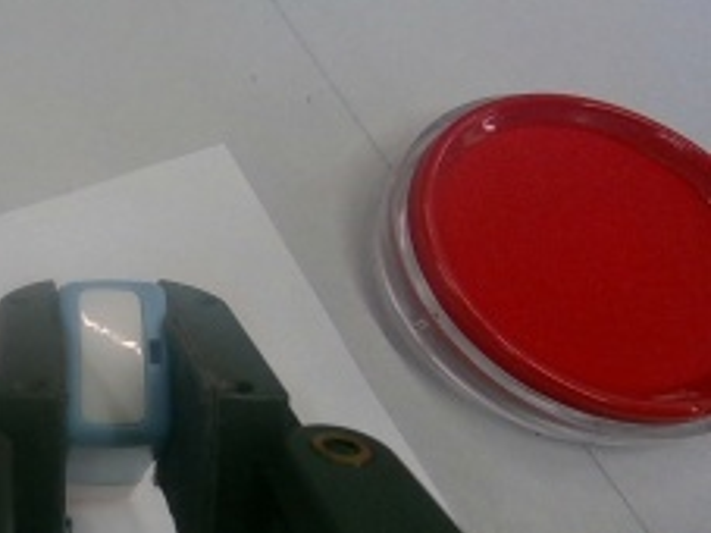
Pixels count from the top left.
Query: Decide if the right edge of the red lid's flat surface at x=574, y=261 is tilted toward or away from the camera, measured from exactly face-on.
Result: away
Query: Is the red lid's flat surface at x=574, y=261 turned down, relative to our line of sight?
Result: no
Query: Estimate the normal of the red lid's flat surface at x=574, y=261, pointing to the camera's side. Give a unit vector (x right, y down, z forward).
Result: x=0.41, y=-0.44, z=-0.79
